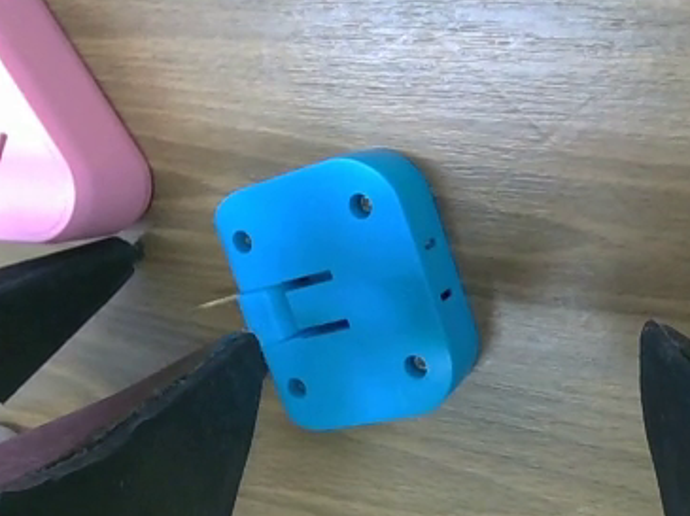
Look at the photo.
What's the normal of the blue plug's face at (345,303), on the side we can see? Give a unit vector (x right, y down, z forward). [-0.47, 0.30, -0.83]
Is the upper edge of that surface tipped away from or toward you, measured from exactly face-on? toward me
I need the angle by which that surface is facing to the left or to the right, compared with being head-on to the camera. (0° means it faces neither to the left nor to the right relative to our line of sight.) to the left by 30°
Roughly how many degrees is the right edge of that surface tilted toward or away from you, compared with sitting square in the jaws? toward me by 19°
